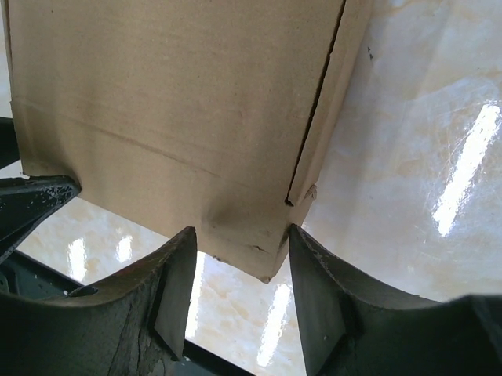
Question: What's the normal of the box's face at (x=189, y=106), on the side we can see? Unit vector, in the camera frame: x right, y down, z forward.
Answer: (-0.39, 0.32, -0.86)

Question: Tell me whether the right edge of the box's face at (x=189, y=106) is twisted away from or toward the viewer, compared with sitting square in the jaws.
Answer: toward

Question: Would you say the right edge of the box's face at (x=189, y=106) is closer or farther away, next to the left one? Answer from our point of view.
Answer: closer

